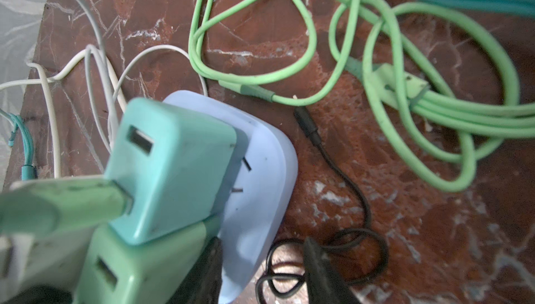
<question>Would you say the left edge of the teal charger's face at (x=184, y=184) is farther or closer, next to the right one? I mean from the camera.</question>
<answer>closer</answer>
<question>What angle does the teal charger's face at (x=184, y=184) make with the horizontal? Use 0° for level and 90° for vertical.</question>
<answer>90 degrees</answer>
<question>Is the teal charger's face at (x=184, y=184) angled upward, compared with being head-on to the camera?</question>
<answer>no</answer>
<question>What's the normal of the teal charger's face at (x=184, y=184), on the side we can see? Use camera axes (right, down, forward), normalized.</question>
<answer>[0.85, 0.39, -0.36]</answer>
